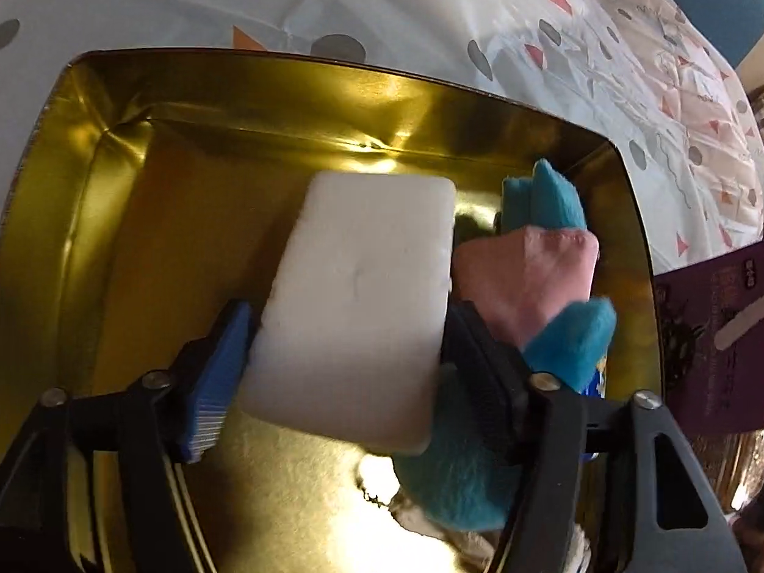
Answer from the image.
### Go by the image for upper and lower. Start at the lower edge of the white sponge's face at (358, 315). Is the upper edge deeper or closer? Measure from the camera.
deeper

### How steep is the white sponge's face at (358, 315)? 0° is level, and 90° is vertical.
24°

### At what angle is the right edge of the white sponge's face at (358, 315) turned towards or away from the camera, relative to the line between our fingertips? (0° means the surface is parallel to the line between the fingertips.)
6° towards

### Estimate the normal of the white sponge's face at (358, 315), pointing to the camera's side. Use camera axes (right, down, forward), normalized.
(-0.02, -0.41, -0.91)

